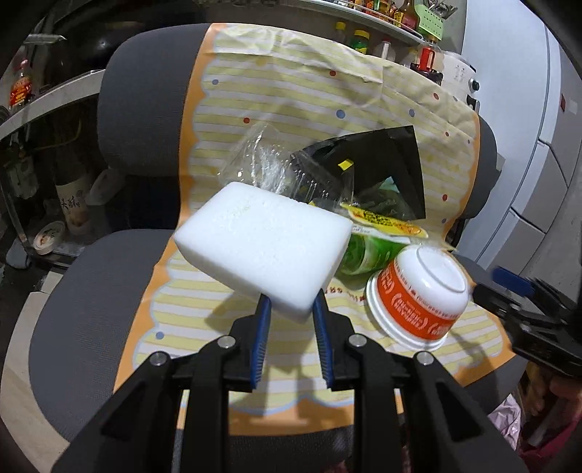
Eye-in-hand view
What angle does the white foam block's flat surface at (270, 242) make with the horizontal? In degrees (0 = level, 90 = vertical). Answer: 19°
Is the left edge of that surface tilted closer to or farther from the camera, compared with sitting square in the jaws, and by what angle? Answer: 0°
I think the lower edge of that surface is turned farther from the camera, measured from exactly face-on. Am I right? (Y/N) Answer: N
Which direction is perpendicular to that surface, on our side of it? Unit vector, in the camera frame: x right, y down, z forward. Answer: (0.01, -0.63, -0.78)
